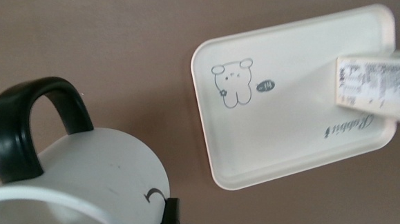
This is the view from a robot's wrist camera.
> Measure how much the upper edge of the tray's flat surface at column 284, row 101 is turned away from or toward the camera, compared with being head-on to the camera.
11 degrees toward.
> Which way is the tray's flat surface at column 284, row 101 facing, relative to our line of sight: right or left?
Right.
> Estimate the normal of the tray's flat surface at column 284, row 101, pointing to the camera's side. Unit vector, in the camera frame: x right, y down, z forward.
(0.24, 0.20, -0.95)
